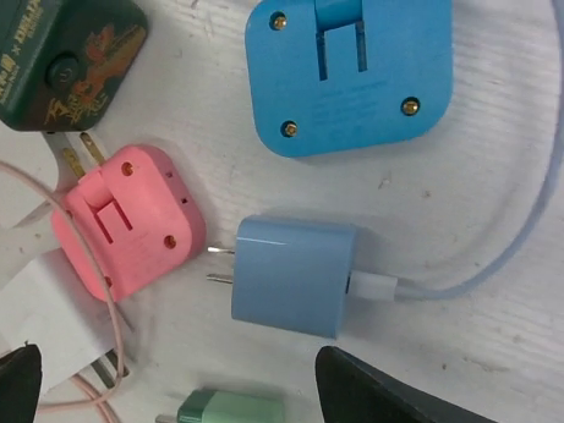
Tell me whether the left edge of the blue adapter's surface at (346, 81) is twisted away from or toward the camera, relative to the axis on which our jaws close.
away
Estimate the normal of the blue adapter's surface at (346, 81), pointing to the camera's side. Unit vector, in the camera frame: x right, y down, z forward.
[-0.23, 0.13, -0.96]
